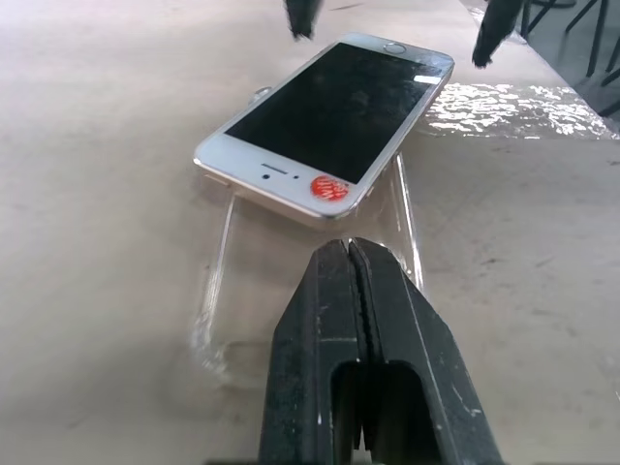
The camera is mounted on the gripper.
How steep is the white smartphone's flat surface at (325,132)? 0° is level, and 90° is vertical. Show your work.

Normal (right, down, forward): x=0.05, y=-0.65, z=-0.76
Up: x=0.04, y=-0.65, z=-0.76
Result: 1°

